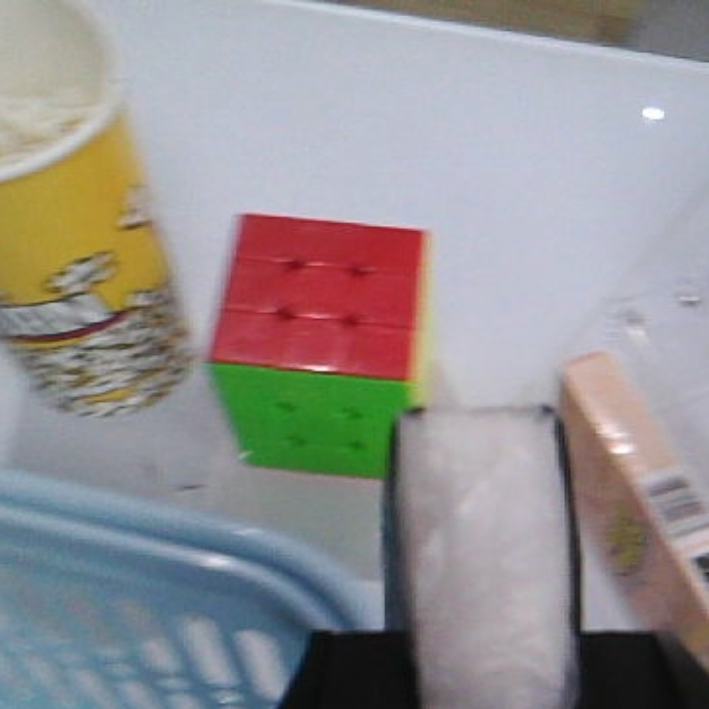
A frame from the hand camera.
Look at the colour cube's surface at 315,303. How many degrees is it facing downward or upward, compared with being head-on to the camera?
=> 39 degrees up
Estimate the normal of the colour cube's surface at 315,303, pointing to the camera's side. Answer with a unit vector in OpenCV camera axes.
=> [-0.05, -0.59, -0.80]
